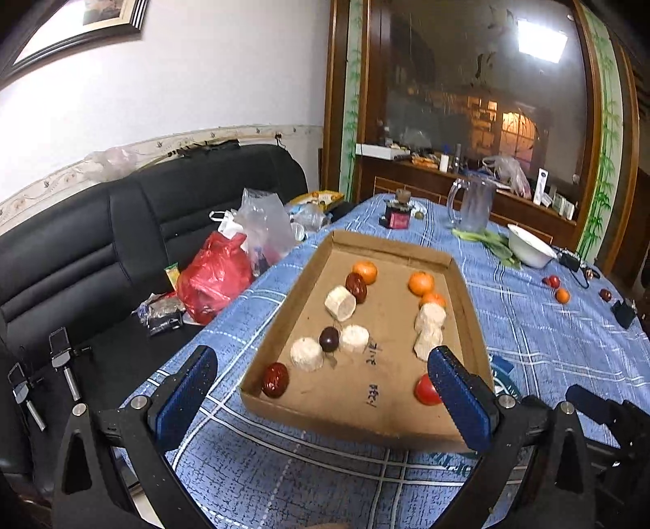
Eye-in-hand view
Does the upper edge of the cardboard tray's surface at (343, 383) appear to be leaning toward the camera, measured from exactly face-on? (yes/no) no
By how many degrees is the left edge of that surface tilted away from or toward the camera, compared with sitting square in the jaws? 2 deg toward the camera
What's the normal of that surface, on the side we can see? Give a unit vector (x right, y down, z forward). (0.05, -0.85, -0.52)
